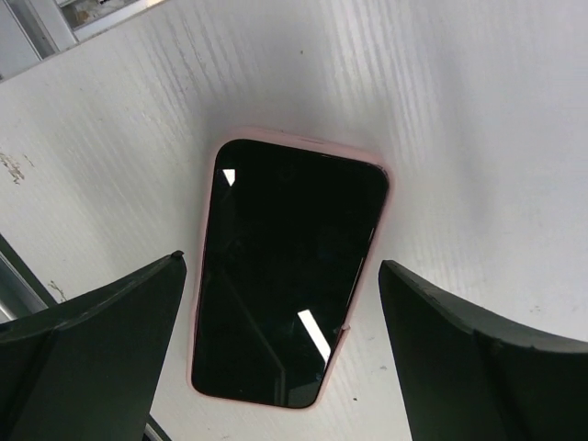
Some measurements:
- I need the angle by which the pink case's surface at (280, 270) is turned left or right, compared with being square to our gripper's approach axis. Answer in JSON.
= {"direction": "none", "degrees": 0}
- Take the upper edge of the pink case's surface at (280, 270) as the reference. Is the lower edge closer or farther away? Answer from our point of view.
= Farther away
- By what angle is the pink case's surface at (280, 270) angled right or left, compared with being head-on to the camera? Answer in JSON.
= {"direction": "left", "degrees": 3}
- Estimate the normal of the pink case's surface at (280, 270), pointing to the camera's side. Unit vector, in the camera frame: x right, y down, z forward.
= [-0.01, 0.40, -0.91]
